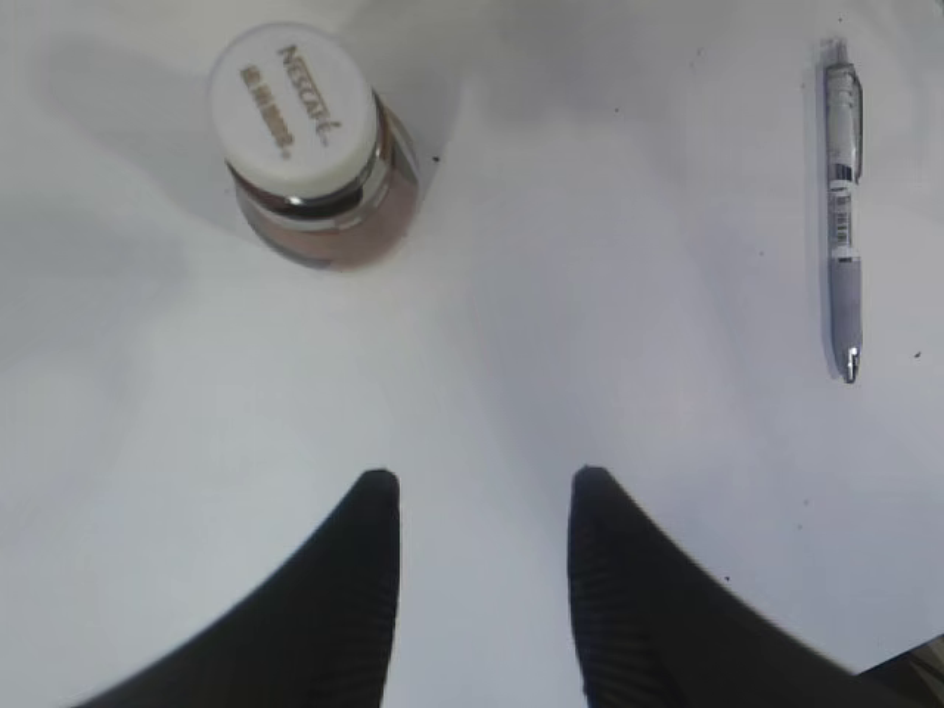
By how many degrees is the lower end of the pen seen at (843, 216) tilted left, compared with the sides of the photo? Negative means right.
-1
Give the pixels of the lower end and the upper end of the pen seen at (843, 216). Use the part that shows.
(847, 382) and (840, 40)
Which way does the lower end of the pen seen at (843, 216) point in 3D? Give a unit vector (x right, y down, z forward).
x=0.05, y=0.99, z=0.09
